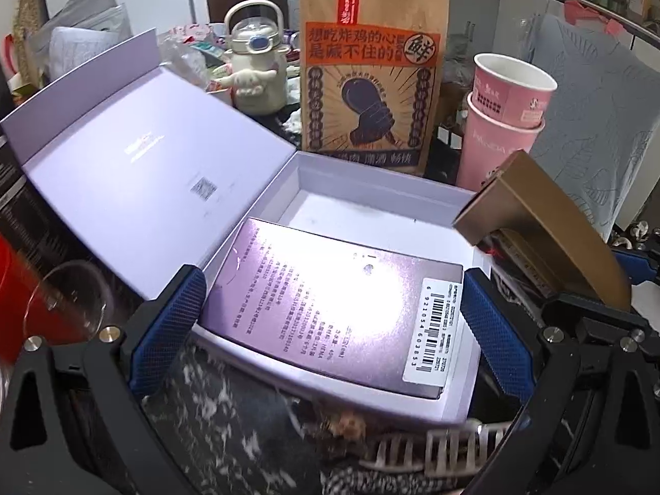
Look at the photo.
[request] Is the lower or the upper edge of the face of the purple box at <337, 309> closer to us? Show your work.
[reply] Normal (right, down, forward): (-0.09, -0.44, -0.89)
Result: lower
